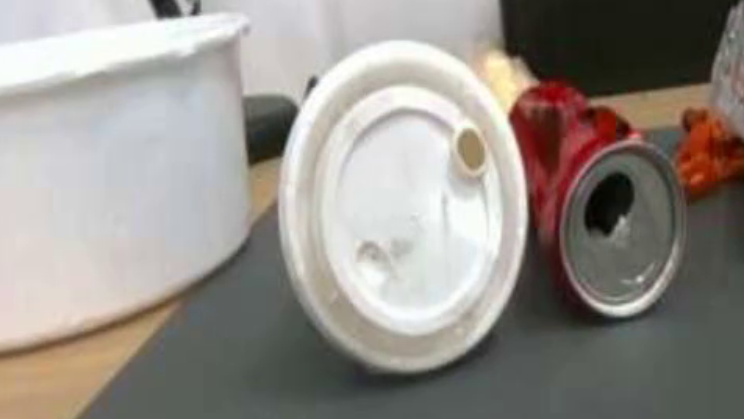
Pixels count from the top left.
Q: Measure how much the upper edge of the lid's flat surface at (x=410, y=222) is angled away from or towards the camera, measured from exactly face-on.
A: away by 2°
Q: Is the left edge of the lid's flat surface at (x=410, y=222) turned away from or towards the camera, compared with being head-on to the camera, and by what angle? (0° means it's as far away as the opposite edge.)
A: towards by 5°
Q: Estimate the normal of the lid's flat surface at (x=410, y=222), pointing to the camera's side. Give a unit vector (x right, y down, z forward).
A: x=0.05, y=-0.05, z=-1.00
